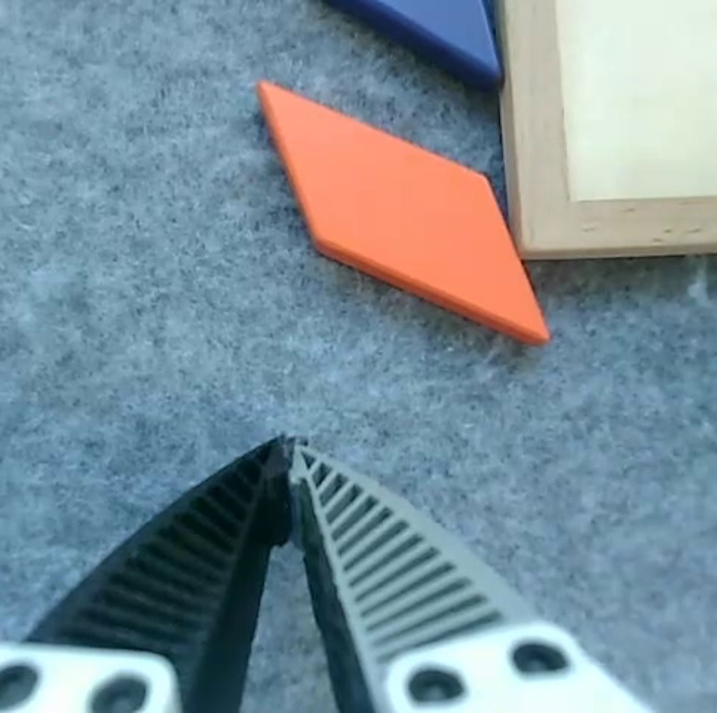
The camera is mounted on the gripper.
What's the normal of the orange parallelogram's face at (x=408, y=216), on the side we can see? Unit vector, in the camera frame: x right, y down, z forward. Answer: [0.12, -0.25, -0.96]
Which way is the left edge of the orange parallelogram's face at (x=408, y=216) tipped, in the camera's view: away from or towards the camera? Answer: towards the camera
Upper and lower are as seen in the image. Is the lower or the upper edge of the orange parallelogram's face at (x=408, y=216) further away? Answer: the upper edge
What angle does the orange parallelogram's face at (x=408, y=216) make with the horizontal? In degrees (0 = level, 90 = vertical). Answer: 11°
